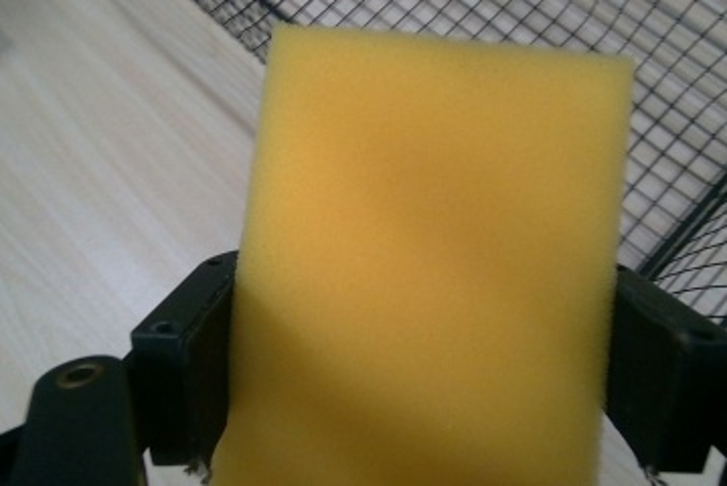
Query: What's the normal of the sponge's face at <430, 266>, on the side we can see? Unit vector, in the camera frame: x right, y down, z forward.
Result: x=-0.04, y=0.01, z=-1.00
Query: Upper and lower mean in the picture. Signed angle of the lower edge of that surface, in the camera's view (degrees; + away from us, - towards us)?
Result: 3
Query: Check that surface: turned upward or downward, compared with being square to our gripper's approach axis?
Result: Up.
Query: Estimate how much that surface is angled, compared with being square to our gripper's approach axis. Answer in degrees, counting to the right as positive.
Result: -3
